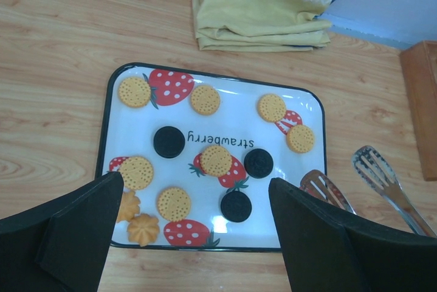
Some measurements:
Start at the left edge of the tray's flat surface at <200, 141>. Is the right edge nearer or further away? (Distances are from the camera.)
Further away.
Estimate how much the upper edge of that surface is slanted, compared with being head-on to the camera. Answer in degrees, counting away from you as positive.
12
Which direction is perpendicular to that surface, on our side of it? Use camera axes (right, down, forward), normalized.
(0.27, -0.19, -0.94)
